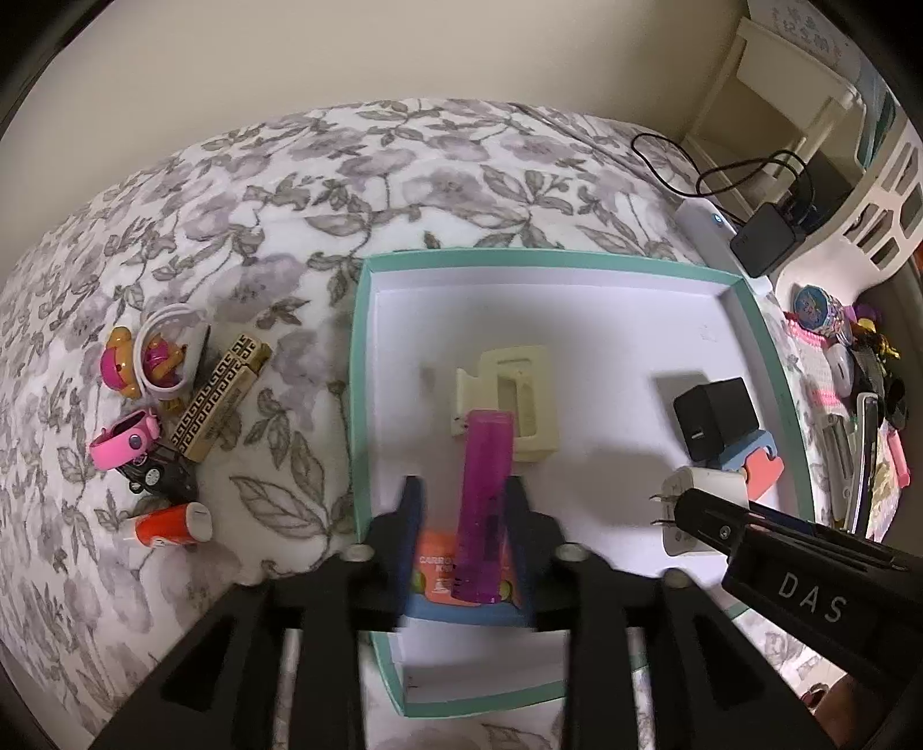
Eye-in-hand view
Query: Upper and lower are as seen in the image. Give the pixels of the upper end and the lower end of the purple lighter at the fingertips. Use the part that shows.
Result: (494, 409) and (470, 603)
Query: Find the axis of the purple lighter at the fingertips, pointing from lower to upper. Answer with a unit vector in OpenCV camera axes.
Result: x=0.13, y=-0.92, z=0.38
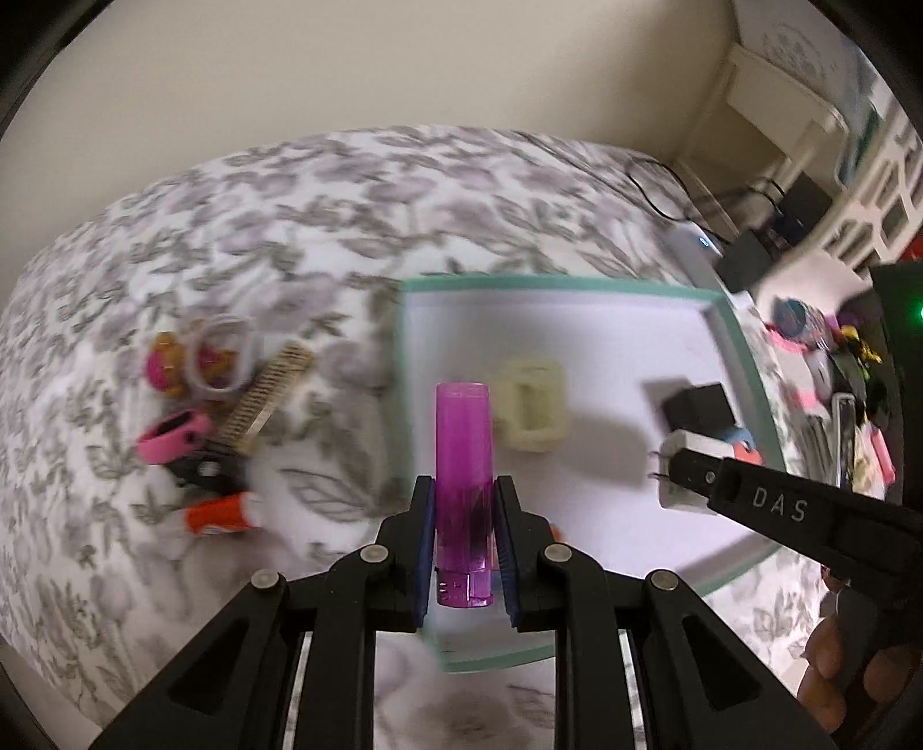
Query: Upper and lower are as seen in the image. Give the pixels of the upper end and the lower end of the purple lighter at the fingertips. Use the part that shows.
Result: (464, 382) and (460, 607)
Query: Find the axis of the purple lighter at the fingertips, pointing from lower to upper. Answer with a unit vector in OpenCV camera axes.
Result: x=0.02, y=-0.97, z=0.26
